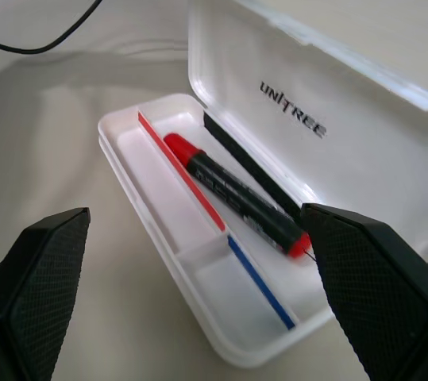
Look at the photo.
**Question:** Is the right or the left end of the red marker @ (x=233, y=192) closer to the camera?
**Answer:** right

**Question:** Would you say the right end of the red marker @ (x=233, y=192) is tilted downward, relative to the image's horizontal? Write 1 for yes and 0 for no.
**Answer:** 1

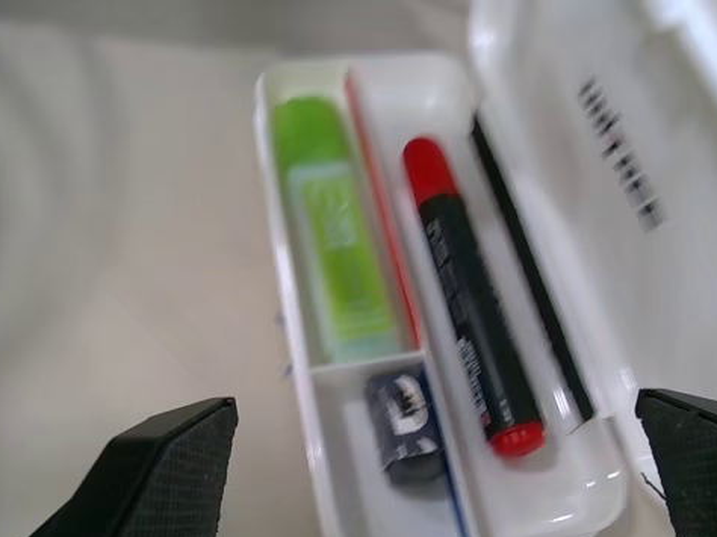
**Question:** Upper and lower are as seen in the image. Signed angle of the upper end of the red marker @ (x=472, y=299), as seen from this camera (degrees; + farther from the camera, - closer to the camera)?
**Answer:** 30

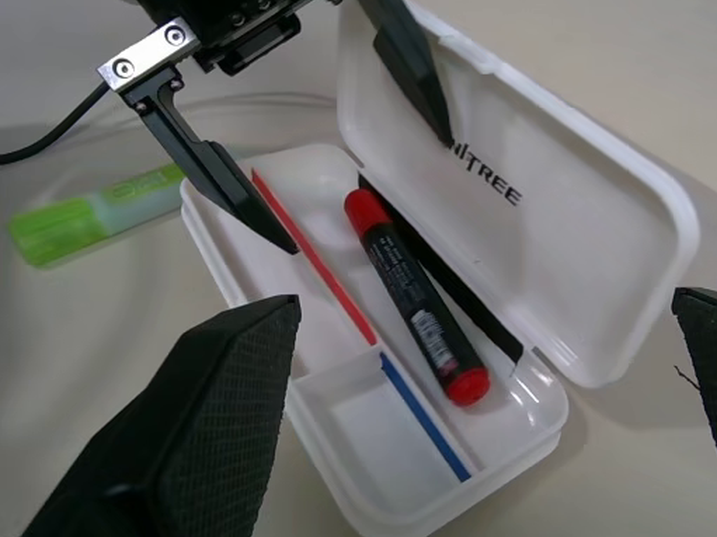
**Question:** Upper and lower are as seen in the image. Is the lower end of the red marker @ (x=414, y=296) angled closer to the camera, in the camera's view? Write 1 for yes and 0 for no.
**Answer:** 1

